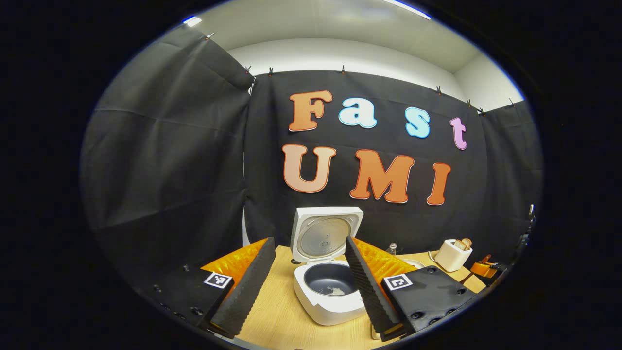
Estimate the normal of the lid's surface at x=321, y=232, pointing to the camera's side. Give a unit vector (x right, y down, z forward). (0.35, 0.24, -0.91)
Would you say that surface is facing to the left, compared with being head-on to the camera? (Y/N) N
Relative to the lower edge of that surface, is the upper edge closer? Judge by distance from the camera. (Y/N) Y
